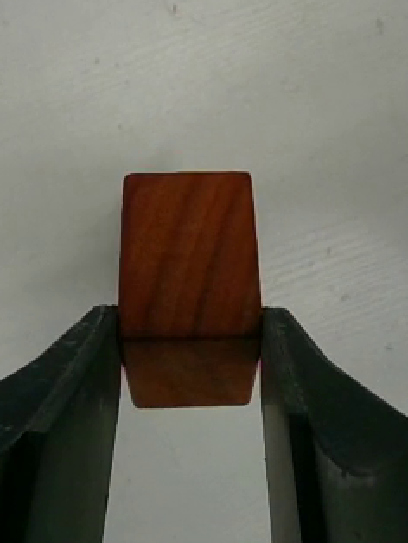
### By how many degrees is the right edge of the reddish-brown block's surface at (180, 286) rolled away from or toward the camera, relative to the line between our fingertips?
Away from the camera by 3°.

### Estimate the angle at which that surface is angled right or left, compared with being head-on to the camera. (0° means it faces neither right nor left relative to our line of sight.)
Right by 1°.

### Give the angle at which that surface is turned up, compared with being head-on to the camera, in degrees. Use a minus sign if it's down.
11

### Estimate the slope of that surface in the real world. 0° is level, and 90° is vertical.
19°.

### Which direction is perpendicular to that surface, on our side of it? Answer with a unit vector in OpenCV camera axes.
(0.05, -0.21, -0.98)

